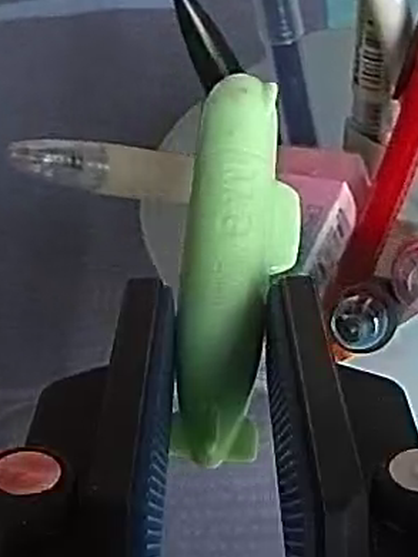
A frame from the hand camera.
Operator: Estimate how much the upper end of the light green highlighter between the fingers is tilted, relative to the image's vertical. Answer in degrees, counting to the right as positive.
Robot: 7
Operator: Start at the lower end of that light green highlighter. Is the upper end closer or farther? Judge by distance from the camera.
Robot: farther
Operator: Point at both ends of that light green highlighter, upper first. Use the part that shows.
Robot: column 249, row 75 and column 203, row 465
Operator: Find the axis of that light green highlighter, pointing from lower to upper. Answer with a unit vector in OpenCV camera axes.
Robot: x=0.12, y=-0.97, z=0.21
